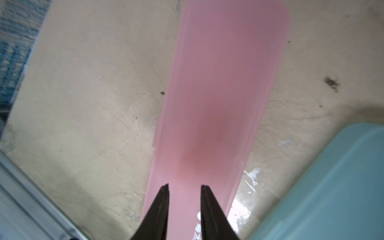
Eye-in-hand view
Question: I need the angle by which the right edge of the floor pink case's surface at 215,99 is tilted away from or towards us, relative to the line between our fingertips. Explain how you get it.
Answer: Normal (right, down, forward): [-0.13, 0.16, -0.98]
Line between the fingertips: [1.00, -0.01, 0.04]
Result: Towards us by 10 degrees

